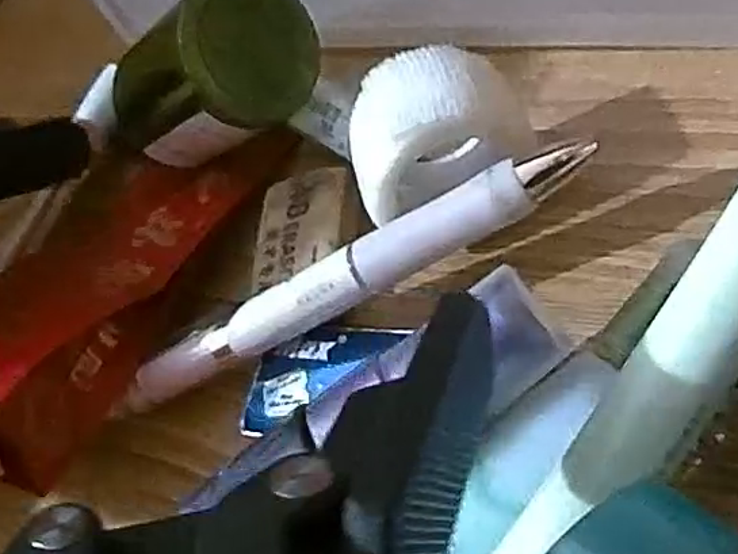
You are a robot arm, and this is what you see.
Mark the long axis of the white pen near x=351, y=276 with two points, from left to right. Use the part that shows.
x=112, y=404 and x=594, y=146

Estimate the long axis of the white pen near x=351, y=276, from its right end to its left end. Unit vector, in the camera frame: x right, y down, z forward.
(-0.80, 0.43, 0.41)

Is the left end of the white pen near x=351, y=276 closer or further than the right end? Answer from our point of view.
Further.

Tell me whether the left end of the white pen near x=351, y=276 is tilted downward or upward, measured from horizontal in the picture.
Down.

